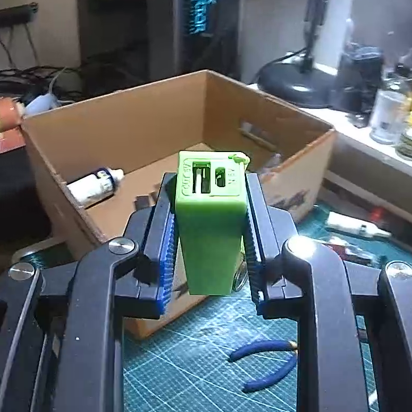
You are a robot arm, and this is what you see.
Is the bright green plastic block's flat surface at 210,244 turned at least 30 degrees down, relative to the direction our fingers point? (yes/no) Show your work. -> Normal (right, down, forward): [0.01, 0.80, -0.61]
Fingers: [0.00, -0.55, 0.84]
Result: no
